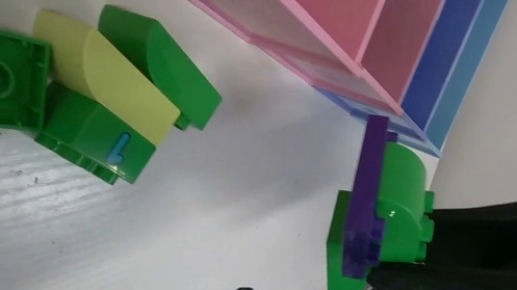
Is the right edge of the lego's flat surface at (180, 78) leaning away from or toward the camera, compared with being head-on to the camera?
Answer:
Away from the camera
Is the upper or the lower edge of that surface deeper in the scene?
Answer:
The lower edge
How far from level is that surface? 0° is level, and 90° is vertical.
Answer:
0 degrees
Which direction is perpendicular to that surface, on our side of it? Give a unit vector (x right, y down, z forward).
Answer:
(0.74, 0.29, -0.61)
